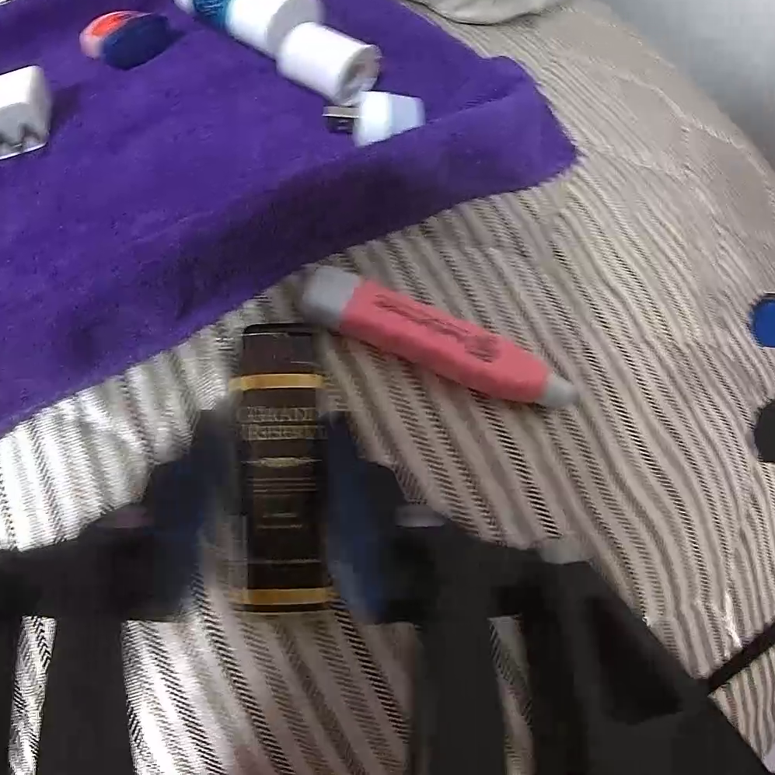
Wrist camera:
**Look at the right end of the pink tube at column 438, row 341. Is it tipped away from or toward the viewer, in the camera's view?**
Away from the viewer

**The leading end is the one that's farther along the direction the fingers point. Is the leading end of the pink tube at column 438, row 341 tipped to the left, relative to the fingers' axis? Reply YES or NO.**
YES

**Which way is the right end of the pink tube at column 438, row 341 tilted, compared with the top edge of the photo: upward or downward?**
Downward

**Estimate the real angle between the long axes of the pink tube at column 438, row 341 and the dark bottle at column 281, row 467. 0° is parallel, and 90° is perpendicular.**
63°

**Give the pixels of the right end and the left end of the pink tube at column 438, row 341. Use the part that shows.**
column 574, row 403 and column 300, row 281

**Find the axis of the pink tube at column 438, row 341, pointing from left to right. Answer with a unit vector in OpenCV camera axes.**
[0.91, 0.40, 0.12]

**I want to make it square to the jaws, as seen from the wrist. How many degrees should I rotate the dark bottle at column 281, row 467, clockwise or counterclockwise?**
Turn it clockwise by 2°

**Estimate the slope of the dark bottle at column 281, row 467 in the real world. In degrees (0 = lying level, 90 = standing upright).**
3°

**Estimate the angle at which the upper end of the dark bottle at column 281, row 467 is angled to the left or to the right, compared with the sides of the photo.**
To the left by 2°

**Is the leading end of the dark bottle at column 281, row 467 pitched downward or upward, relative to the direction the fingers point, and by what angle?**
Upward by 49°

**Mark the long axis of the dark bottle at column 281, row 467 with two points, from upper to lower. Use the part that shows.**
column 276, row 321 and column 285, row 612

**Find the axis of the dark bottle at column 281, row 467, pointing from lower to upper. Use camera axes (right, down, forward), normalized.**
[-0.11, -0.96, 0.26]

